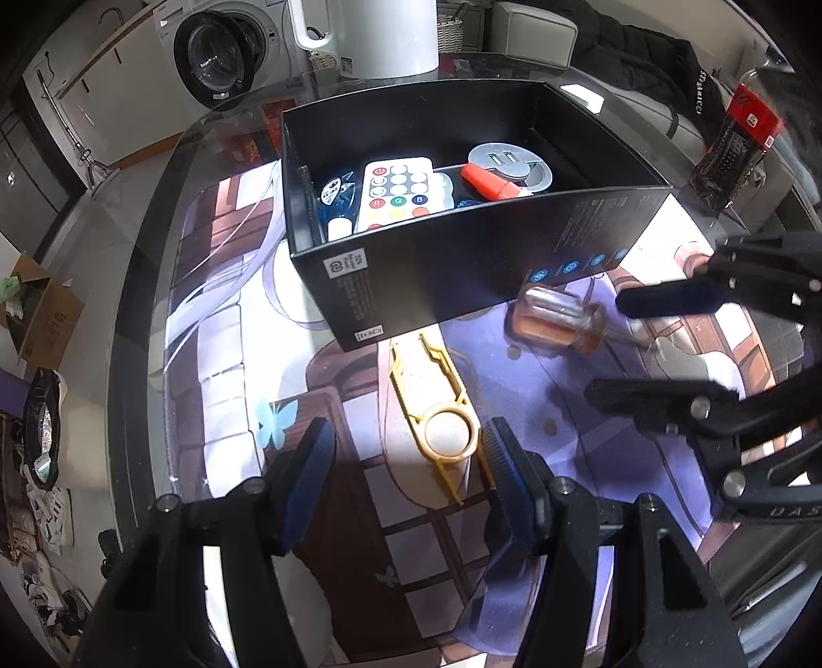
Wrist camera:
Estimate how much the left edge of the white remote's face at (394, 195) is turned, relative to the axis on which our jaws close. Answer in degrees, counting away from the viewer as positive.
4
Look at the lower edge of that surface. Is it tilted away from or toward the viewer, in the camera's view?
Toward
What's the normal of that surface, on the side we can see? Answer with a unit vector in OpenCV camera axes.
[-0.05, -0.41, -0.91]
